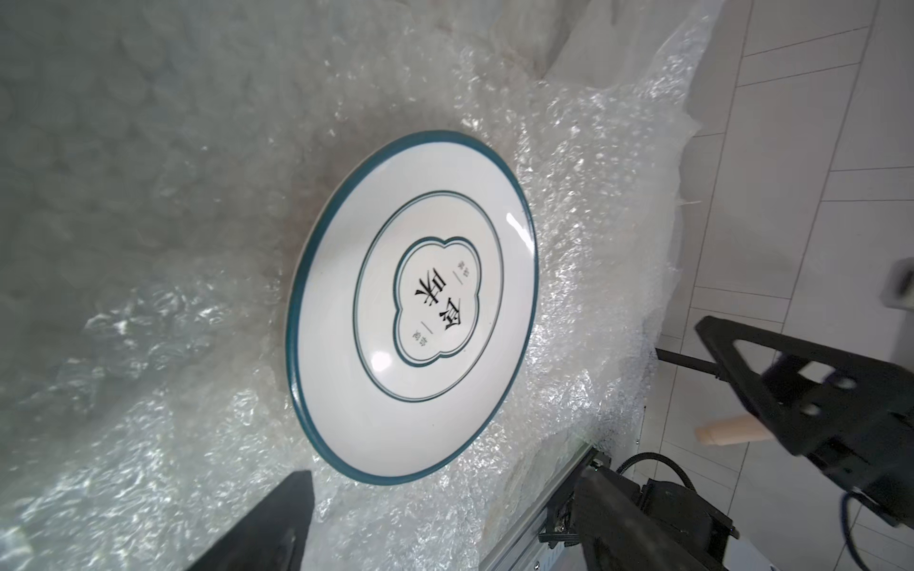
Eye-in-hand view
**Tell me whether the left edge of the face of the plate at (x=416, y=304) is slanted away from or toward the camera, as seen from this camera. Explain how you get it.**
Normal (right, down, forward): [0.70, 0.20, -0.69]
Result: toward the camera

